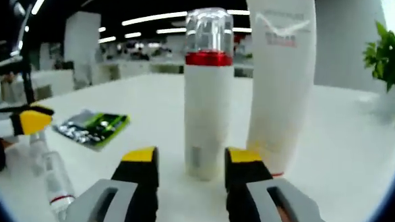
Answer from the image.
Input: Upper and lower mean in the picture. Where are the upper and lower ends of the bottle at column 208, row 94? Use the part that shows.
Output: column 210, row 8 and column 202, row 179
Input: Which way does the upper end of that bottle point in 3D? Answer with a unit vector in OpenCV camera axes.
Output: x=0.03, y=-0.94, z=-0.35
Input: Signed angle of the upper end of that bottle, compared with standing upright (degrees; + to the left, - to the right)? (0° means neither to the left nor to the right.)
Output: -1
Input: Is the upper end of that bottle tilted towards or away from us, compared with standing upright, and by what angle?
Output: Away by 1°
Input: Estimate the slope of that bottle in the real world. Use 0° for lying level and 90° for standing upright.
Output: 88°
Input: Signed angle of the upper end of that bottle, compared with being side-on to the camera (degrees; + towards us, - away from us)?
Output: 20
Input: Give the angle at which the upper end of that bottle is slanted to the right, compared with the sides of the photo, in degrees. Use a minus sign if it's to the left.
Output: 3
